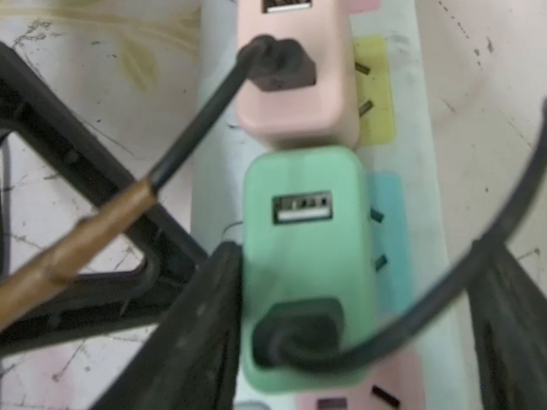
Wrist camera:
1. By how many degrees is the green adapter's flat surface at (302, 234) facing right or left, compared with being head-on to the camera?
7° left.
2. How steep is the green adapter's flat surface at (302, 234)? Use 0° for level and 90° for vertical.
4°.
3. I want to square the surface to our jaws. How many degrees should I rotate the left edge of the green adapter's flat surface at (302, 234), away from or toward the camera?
0°.
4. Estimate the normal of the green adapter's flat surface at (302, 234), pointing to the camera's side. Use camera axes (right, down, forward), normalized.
x=-0.18, y=-0.01, z=-0.98
